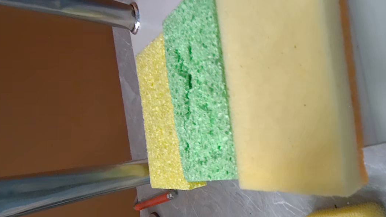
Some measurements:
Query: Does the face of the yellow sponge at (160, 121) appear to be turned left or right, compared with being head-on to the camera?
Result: Left.
